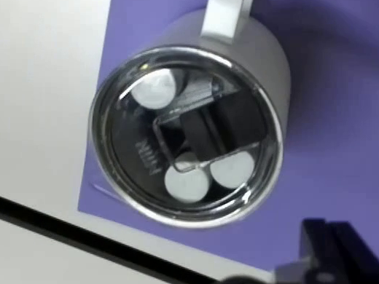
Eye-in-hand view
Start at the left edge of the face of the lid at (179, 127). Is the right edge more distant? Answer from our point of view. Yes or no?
No
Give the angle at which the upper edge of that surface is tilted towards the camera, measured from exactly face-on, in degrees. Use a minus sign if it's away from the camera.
22
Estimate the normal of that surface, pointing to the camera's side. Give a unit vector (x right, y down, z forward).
x=-0.19, y=0.39, z=-0.90
